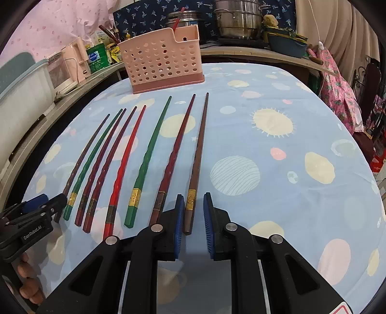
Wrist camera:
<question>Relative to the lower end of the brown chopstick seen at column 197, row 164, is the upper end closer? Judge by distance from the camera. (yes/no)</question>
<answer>no</answer>
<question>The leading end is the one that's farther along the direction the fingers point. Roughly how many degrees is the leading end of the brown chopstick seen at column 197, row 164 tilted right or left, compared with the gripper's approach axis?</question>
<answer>9 deg right</answer>
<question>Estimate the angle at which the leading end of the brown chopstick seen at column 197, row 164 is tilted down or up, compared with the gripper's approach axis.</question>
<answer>36 deg up</answer>
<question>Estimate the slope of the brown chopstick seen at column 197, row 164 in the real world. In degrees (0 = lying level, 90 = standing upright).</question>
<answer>0 deg</answer>
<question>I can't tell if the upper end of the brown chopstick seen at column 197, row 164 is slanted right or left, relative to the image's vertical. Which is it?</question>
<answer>right</answer>
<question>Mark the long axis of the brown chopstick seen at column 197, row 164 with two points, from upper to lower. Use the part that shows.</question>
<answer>column 207, row 92 and column 185, row 235</answer>
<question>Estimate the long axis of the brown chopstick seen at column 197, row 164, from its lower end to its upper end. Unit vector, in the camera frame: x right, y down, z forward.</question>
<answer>x=0.13, y=-0.74, z=0.65</answer>
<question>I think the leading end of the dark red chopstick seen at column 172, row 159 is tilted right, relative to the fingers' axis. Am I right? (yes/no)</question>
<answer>yes</answer>
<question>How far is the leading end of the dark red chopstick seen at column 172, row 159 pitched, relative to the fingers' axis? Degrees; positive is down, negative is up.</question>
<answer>-36</answer>
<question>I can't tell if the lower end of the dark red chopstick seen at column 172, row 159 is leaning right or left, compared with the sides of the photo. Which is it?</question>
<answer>left</answer>
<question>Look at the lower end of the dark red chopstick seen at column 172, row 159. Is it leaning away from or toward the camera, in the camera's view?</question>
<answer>toward</answer>
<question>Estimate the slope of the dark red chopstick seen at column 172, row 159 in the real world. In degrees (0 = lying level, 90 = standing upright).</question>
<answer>0 deg</answer>
